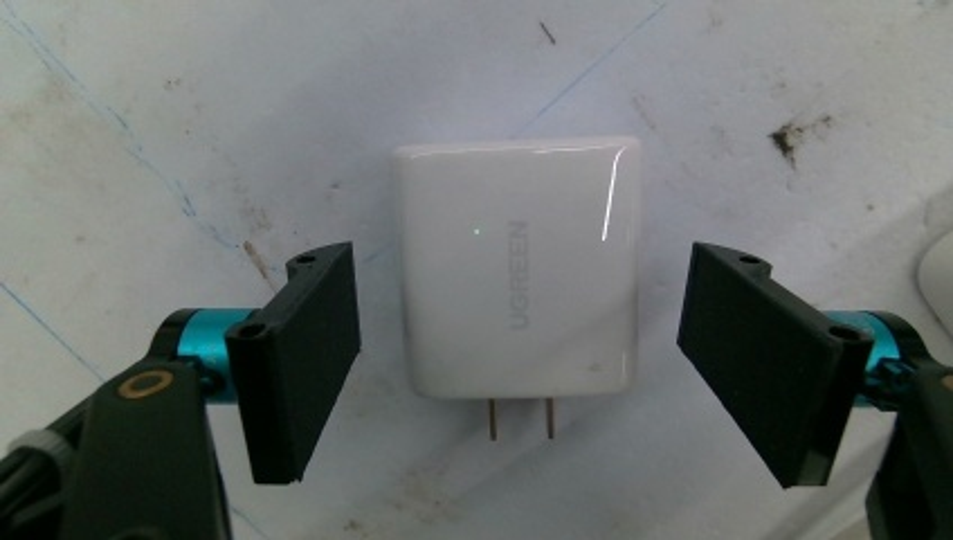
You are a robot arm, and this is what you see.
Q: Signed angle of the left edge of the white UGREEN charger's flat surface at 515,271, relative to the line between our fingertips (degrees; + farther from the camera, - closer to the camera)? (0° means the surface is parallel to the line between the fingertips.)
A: 4
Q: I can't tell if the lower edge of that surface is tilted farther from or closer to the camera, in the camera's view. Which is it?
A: Farther from the camera
